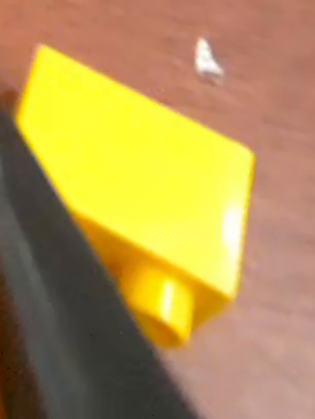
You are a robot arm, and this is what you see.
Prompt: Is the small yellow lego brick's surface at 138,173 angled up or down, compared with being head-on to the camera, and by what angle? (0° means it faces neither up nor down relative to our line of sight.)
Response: 24 deg up

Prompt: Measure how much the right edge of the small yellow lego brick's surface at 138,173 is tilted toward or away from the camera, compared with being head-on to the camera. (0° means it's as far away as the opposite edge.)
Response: 22 deg away

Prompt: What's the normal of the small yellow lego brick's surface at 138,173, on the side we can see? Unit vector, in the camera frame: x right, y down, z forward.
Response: (0.36, -0.35, -0.86)

